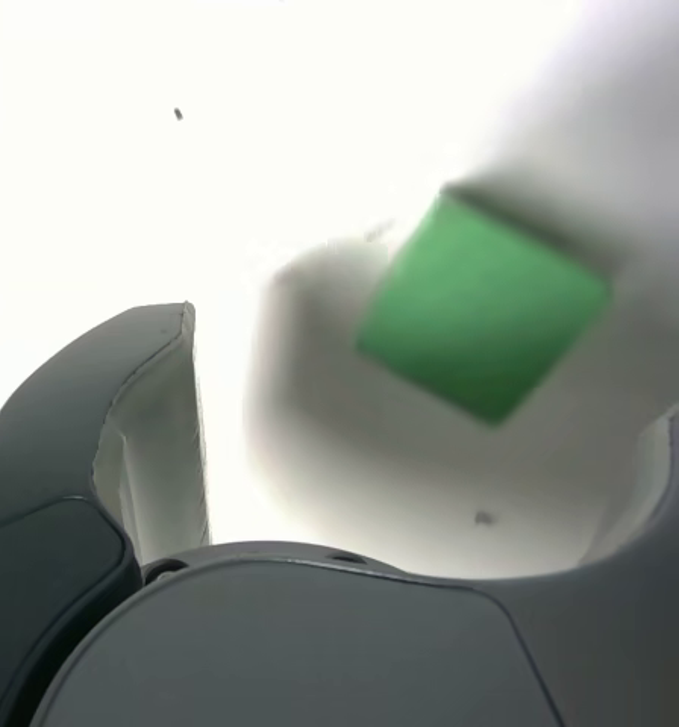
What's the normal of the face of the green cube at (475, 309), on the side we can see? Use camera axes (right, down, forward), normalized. (-0.11, 0.29, -0.95)
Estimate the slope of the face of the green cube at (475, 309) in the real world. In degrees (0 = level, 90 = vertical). 4°
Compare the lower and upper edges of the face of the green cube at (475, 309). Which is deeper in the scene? lower
